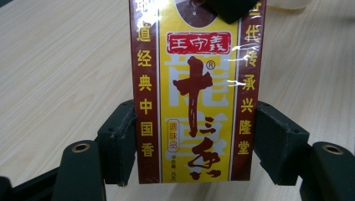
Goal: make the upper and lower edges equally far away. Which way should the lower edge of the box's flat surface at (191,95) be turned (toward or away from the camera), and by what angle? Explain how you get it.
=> Normal (right, down, forward): x=0.00, y=0.19, z=-0.98
Result: Turn it toward the camera by 9°.
